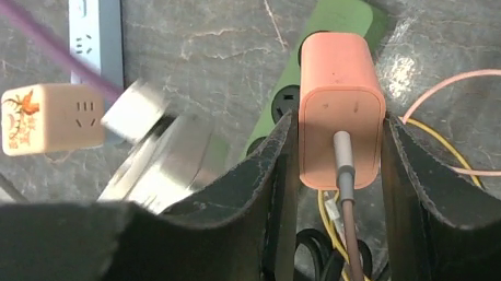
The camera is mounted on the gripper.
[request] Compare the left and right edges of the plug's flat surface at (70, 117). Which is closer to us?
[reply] Left
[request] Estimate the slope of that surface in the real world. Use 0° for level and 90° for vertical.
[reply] 87 degrees
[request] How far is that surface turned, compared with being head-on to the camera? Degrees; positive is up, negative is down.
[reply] 2
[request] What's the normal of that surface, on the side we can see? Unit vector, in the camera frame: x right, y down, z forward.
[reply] [0.78, -0.01, -0.63]
